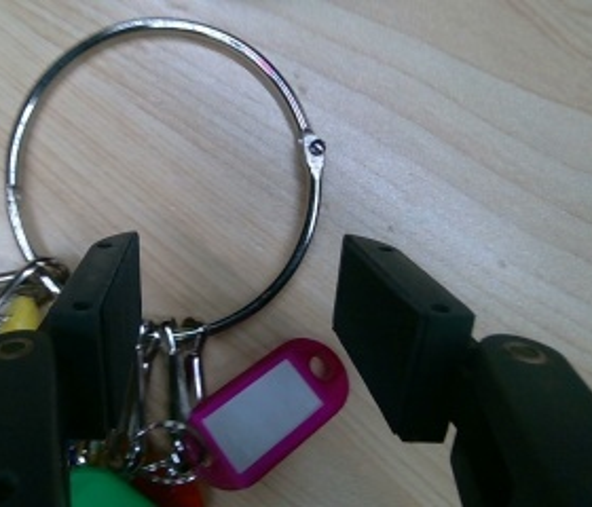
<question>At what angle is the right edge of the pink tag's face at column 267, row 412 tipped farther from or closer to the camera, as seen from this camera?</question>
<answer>19° farther from the camera</answer>
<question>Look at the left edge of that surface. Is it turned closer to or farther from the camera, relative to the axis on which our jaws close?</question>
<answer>closer to the camera</answer>
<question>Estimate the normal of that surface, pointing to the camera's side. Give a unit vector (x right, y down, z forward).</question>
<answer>(0.37, -0.48, -0.80)</answer>
